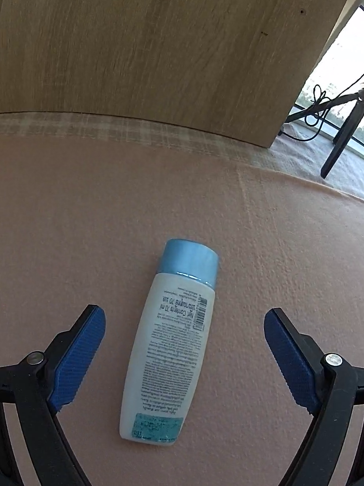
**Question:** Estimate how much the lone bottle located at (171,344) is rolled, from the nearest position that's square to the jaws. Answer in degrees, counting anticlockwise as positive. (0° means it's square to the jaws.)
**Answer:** -17

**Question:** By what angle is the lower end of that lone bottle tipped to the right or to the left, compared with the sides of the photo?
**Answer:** Left by 13°

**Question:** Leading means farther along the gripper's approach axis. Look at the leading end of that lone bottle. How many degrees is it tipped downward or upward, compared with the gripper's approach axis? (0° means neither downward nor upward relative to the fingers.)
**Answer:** Up by 46°

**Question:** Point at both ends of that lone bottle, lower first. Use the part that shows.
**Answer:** (146,445) and (194,241)

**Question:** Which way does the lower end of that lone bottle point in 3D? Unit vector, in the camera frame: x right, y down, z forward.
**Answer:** [-0.22, 0.86, -0.46]

